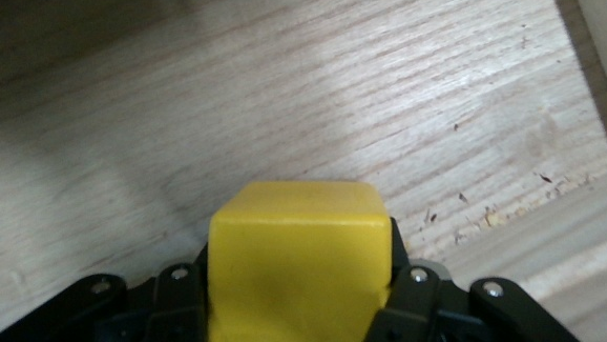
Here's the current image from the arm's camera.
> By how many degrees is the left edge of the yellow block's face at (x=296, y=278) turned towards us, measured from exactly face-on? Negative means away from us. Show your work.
Normal (right, down, forward): [-0.06, 0.17, -0.98]
Result: -5
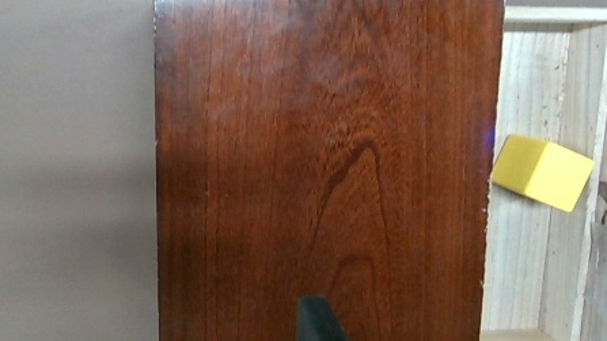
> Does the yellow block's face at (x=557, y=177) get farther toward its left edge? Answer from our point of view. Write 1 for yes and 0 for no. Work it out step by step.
Normal (right, down, forward): [0.32, 0.25, -0.92]
Result: 0
